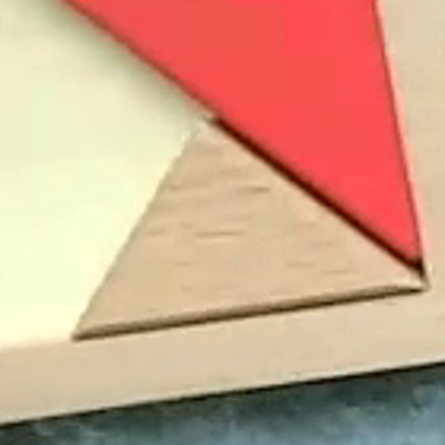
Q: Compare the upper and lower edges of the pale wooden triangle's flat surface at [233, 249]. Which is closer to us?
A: upper
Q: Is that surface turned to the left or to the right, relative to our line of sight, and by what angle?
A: left by 24 degrees
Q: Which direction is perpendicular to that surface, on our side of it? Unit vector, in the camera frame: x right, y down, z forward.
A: (-0.41, 0.12, -0.90)
